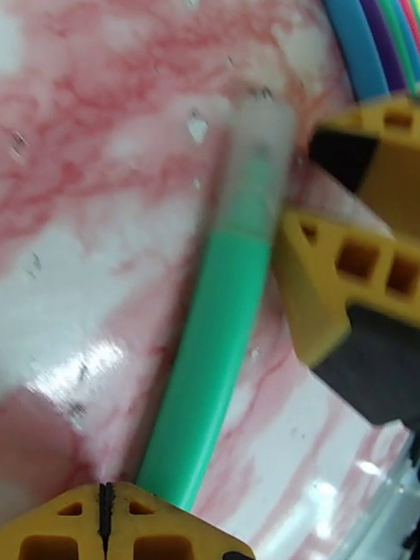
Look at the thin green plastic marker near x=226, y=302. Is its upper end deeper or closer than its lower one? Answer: deeper
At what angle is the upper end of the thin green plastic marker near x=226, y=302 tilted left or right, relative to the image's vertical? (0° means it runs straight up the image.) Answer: right by 15°
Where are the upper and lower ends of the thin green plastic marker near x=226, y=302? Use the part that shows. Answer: x=268, y=97 and x=162, y=502
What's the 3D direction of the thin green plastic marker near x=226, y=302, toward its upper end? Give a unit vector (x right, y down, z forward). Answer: [0.25, -0.95, 0.16]
